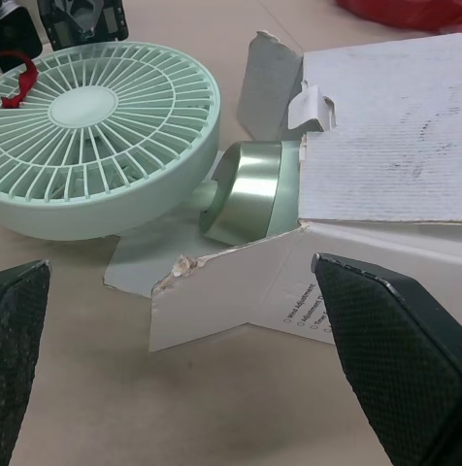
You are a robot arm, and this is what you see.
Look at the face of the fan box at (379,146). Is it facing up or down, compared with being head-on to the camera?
up

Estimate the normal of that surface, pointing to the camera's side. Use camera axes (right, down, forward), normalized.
(-0.11, -0.69, -0.72)

